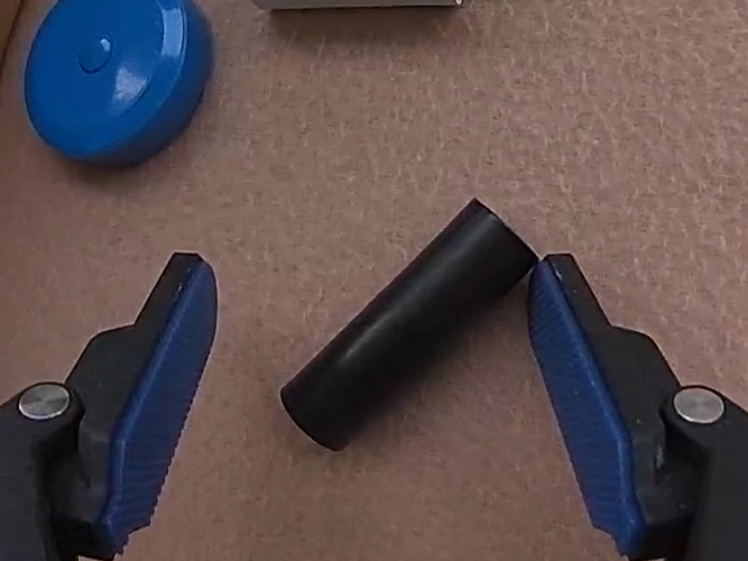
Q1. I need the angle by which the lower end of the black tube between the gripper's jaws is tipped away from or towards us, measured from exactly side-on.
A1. away by 8 deg

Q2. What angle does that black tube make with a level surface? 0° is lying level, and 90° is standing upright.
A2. 1 deg

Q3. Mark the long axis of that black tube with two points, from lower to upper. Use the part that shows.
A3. (x=300, y=428) and (x=504, y=223)

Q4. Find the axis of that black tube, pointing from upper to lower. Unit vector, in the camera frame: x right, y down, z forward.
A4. [-0.69, 0.71, 0.11]

